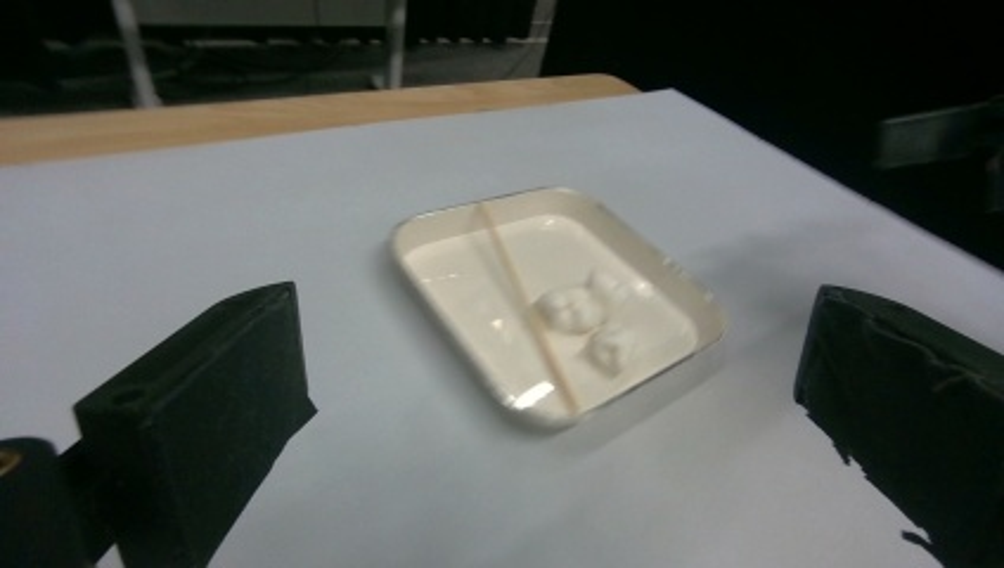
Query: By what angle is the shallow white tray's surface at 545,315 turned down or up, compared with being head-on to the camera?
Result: 45 deg up
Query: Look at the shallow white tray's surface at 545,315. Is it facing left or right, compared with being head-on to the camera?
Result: right
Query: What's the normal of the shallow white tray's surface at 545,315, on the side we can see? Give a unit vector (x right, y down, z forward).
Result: (0.20, -0.72, -0.66)
